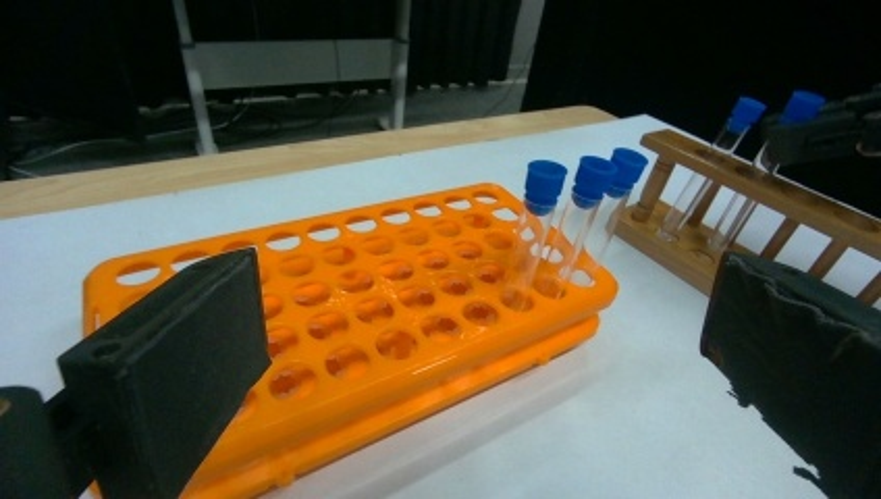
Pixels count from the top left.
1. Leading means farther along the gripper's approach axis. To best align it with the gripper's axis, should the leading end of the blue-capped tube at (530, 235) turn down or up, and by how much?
turn it 69 degrees up
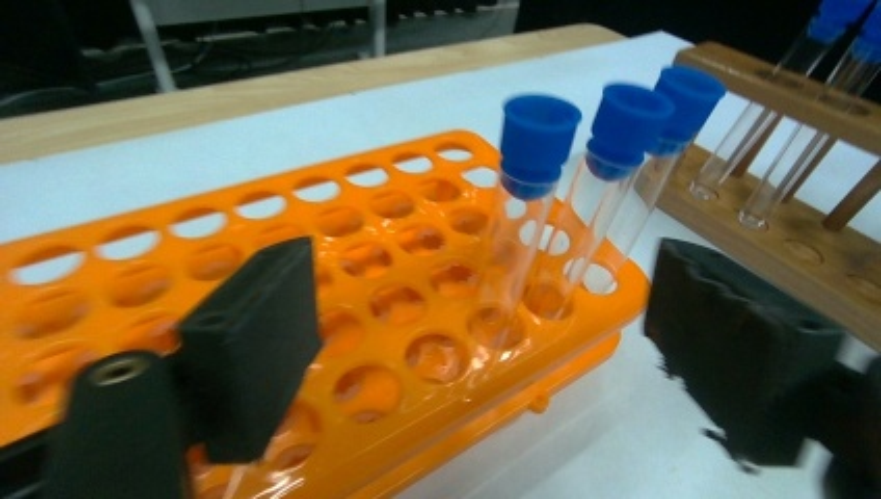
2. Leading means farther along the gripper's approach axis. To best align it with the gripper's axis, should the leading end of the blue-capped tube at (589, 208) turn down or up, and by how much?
turn it 58 degrees up
